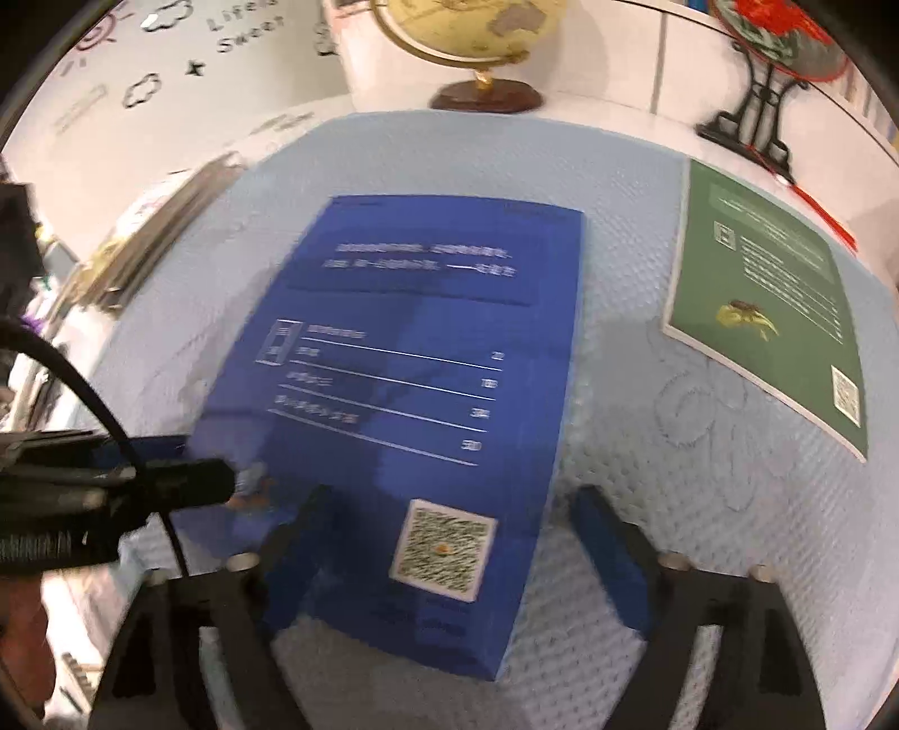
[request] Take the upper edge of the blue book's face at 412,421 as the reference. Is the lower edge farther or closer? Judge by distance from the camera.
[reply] closer
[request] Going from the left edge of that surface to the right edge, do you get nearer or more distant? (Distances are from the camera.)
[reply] nearer
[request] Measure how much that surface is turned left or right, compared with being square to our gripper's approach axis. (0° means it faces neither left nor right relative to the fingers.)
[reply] 10° left
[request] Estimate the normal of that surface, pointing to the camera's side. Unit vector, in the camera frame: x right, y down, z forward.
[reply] (-0.14, -0.48, -0.87)
